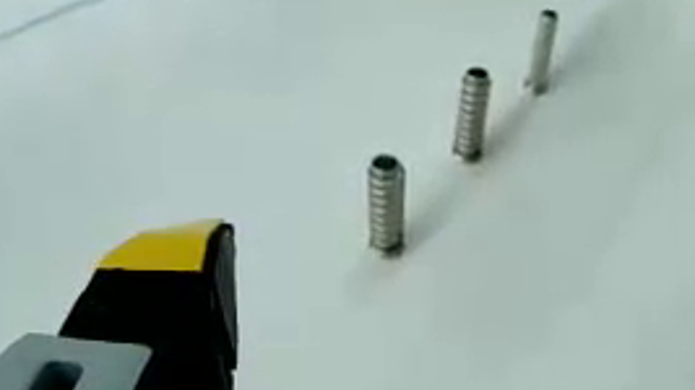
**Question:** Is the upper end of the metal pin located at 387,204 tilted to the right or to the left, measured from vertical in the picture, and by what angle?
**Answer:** 1° left

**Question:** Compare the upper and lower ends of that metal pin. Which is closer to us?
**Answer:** upper

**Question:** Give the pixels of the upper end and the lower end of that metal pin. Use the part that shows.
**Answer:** 386,154 and 388,253

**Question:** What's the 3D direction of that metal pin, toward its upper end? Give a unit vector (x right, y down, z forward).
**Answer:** [-0.05, -0.65, -0.75]

